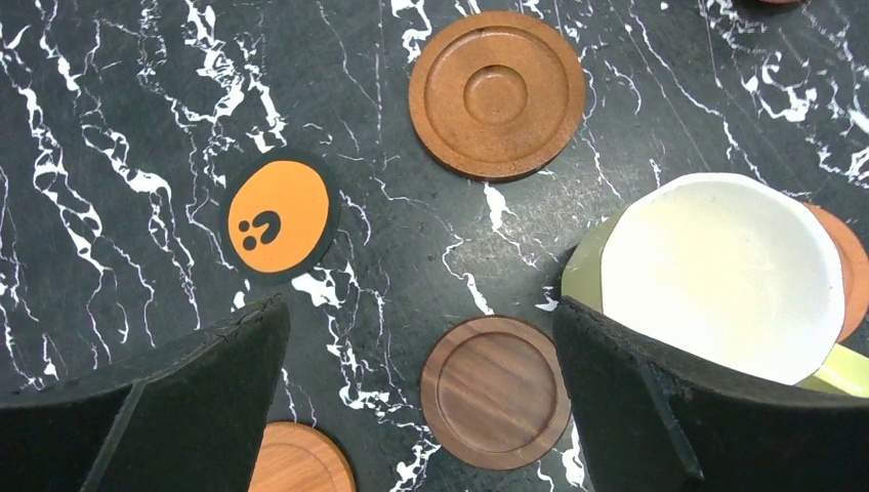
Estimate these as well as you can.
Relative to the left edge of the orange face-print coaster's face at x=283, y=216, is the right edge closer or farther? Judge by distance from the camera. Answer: closer
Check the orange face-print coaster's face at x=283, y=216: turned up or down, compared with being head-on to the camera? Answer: up
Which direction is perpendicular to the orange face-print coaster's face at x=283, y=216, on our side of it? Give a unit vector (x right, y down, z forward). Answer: x=-0.08, y=-0.12, z=-0.99
